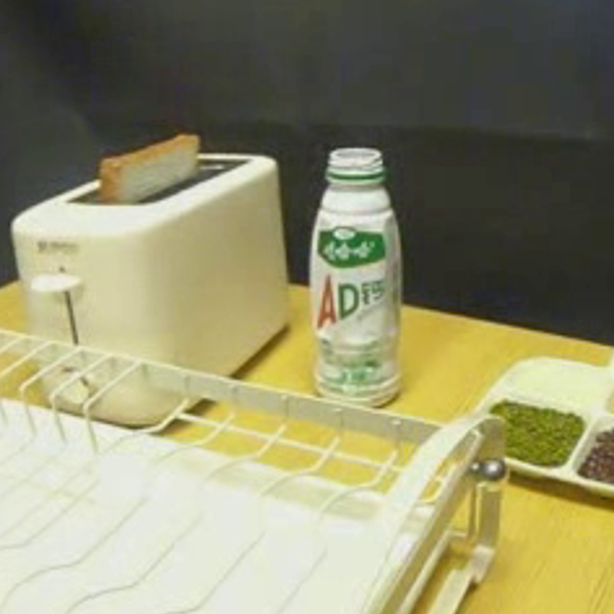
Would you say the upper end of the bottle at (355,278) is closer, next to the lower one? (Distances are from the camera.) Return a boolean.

true

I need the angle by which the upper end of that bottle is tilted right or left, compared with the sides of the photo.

0°

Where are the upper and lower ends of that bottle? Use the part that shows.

(356,149) and (356,407)

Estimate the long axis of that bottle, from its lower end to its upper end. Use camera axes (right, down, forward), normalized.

(-0.03, -0.95, -0.31)

